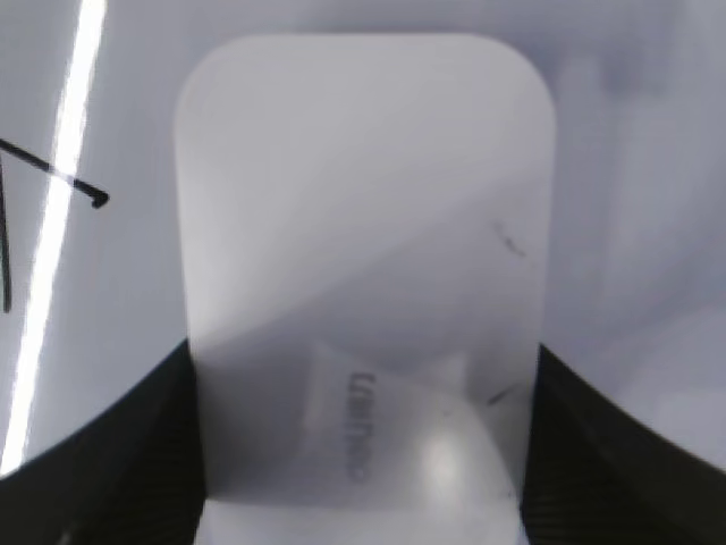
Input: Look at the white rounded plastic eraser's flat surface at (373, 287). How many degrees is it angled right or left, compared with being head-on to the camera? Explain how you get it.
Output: Normal (right, down, forward): x=-0.04, y=0.29, z=-0.96
Result: 1 degree left
